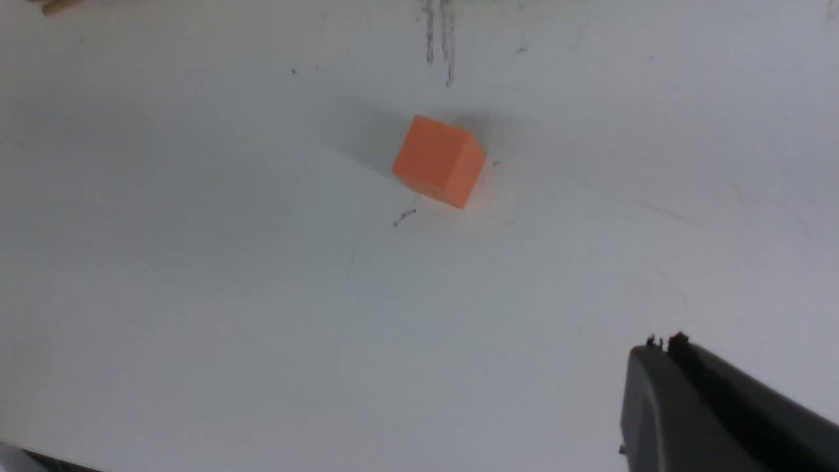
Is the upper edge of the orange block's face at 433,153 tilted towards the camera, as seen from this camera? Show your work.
Normal (right, down, forward): [-0.32, -0.18, -0.93]
Result: no
